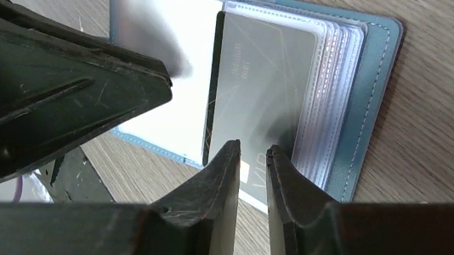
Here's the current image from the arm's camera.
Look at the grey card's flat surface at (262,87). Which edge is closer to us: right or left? right
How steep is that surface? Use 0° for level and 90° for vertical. 3°
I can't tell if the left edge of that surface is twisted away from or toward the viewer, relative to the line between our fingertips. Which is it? away
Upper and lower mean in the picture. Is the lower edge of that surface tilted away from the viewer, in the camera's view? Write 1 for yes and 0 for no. 1
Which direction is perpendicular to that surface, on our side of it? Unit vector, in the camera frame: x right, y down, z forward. [-0.64, 0.21, -0.74]
